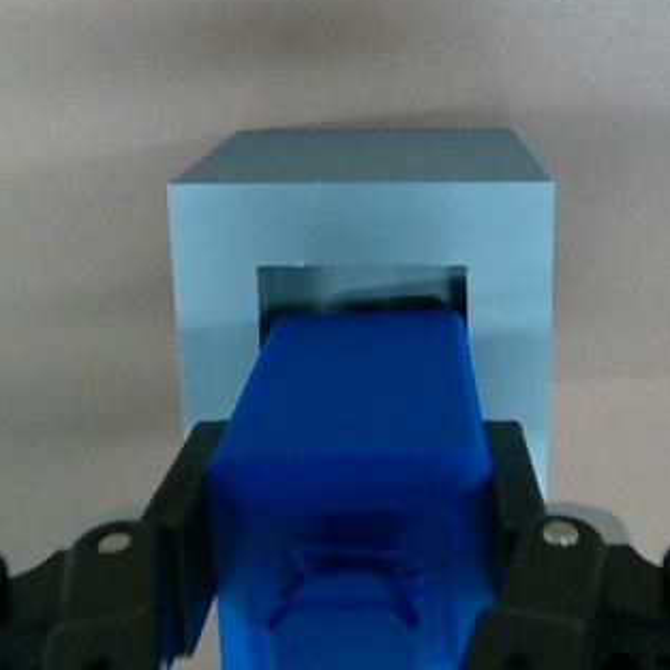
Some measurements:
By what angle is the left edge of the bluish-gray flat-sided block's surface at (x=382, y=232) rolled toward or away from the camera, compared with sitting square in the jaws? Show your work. Normal (right, down, forward): (-0.08, 0.39, -0.92)
Line between the fingertips: (0.99, -0.01, -0.11)
Result: 1 deg toward the camera
